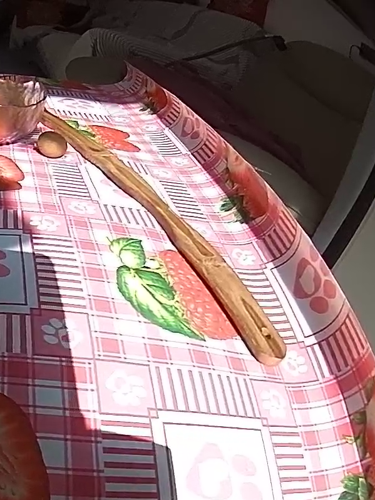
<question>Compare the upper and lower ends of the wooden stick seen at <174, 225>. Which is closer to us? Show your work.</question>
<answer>Ends: upper <42, 112>; lower <276, 365>
Axis, lower to upper (right, down, forward): x=-0.55, y=-0.63, z=0.55
Result: Lower</answer>
